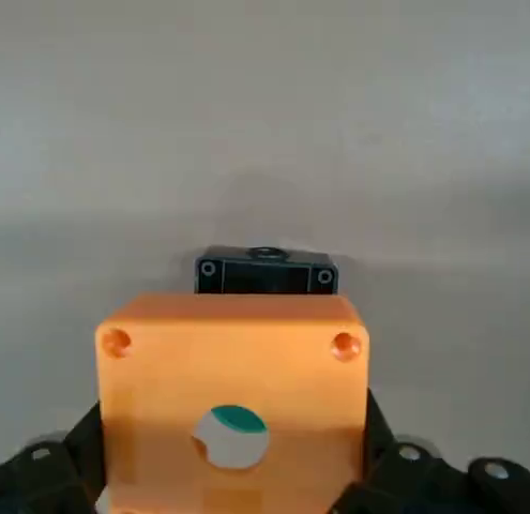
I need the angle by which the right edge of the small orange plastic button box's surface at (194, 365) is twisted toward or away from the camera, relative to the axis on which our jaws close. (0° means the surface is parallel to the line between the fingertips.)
1 degree toward
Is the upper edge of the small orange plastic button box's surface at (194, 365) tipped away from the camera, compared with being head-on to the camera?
No
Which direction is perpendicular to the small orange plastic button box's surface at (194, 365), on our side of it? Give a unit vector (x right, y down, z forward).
(-0.03, 0.11, -0.99)
